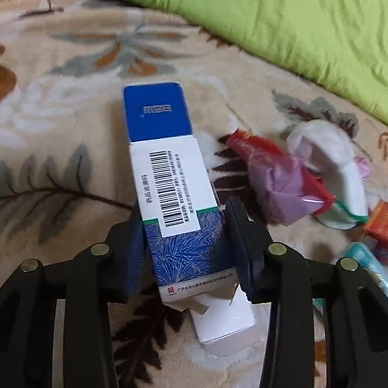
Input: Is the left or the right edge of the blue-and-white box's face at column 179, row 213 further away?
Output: The right edge.
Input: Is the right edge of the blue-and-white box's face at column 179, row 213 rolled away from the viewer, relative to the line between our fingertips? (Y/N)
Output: Y
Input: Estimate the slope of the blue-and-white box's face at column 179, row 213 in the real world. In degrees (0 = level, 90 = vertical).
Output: 11°.
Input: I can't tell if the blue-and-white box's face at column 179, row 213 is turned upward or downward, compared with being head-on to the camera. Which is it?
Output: Upward.
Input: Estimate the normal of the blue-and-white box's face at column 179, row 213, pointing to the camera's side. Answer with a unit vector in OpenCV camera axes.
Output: (0.19, -0.30, -0.93)
